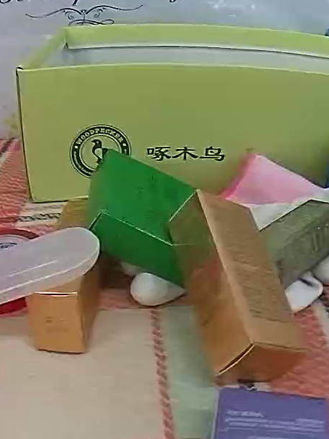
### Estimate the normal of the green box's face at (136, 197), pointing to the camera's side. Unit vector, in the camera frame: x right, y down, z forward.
[0.50, -0.72, -0.47]

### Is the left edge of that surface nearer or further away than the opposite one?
Nearer.

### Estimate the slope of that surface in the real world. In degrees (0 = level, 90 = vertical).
29°.

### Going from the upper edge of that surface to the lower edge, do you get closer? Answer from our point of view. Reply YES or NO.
YES

